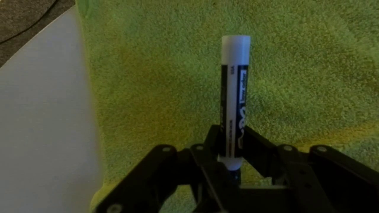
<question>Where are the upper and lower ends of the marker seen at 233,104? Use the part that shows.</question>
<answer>235,35 and 230,172</answer>
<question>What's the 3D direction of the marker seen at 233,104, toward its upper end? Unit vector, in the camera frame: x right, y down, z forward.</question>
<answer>x=-0.02, y=-0.97, z=-0.24</answer>
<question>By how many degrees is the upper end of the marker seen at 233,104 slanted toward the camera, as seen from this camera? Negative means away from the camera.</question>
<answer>15</answer>
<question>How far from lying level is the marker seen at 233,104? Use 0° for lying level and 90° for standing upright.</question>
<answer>9 degrees</answer>
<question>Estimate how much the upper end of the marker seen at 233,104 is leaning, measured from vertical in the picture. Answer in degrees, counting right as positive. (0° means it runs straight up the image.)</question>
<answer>2</answer>
